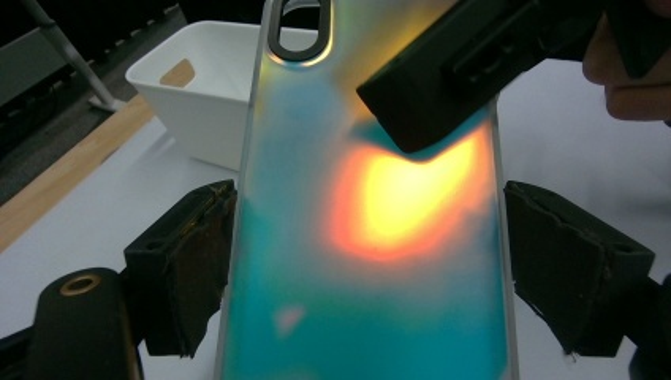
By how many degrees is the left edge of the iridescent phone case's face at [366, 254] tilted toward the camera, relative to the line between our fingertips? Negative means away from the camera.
-3
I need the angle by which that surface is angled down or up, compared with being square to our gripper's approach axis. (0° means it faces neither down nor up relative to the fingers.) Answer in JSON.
{"direction": "up", "degrees": 37}
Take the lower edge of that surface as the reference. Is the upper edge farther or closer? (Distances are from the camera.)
Farther
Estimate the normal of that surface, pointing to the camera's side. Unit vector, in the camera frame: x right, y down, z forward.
x=-0.04, y=-0.33, z=-0.94
